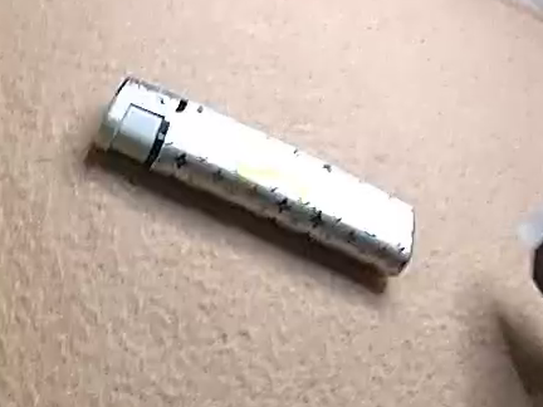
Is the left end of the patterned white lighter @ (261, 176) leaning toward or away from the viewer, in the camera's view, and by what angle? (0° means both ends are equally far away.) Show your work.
Ends: left (105, 107); right (414, 253)
Axis, right to left (right, down, forward): [-0.89, -0.42, -0.18]
Result: 9° toward
